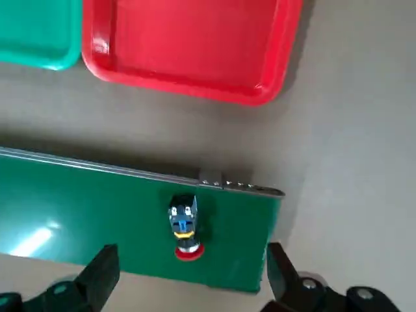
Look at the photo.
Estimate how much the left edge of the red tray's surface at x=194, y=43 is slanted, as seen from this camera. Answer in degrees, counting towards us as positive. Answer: -5
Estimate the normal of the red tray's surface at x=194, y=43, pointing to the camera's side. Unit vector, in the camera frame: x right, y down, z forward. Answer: x=-0.04, y=0.26, z=-0.97
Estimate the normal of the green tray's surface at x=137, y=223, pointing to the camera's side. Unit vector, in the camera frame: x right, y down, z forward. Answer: x=-0.02, y=0.24, z=-0.97
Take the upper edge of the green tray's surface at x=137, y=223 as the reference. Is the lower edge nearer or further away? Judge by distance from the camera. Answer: Further away.
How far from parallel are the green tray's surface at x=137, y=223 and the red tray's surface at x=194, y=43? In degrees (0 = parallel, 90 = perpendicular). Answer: 1 deg.
